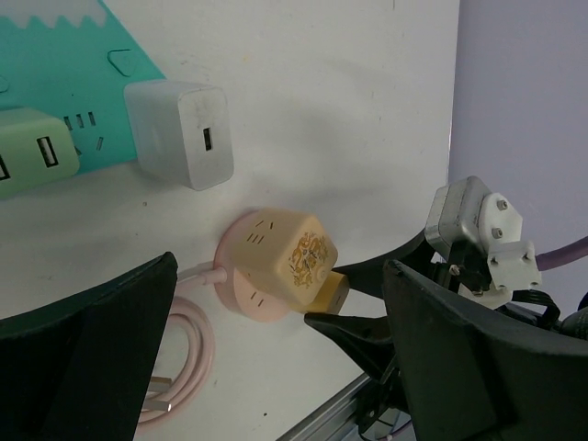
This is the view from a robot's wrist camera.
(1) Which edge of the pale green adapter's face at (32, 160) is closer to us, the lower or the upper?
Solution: Upper.
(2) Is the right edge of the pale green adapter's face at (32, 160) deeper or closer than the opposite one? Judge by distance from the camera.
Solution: Deeper.
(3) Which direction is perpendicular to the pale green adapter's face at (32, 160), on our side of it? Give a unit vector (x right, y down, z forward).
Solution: [0.80, 0.27, -0.54]
